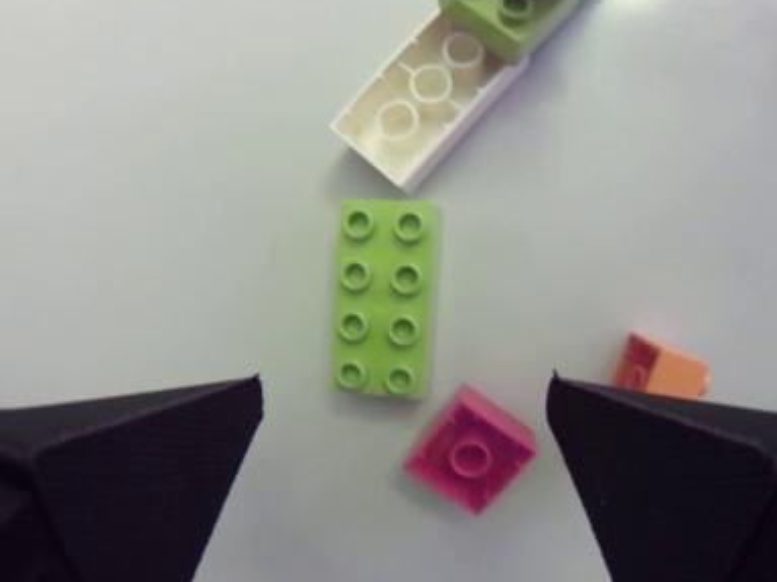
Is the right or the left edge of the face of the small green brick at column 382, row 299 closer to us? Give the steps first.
Normal (right, down, forward): (-0.19, 0.05, -0.98)
Result: Right.
